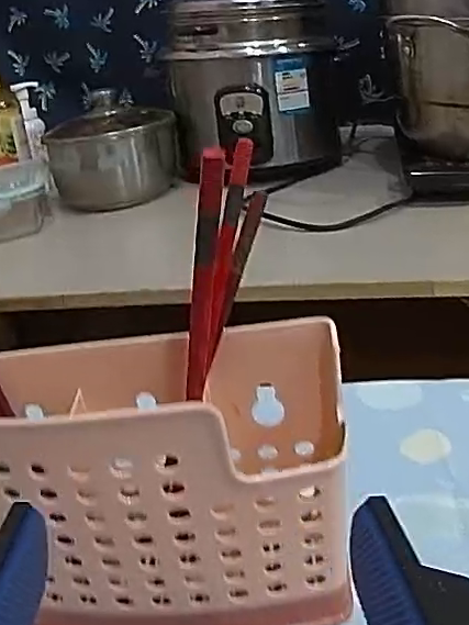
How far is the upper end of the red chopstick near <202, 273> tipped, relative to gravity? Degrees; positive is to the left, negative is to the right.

-13

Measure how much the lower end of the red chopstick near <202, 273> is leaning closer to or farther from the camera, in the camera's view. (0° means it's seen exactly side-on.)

Farther by 33°.

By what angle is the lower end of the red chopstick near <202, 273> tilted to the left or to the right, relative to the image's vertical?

Left by 5°.

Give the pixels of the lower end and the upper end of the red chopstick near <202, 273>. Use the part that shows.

<191, 399> and <214, 147>

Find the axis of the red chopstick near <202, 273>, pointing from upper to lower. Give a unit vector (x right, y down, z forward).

x=-0.11, y=0.82, z=0.57

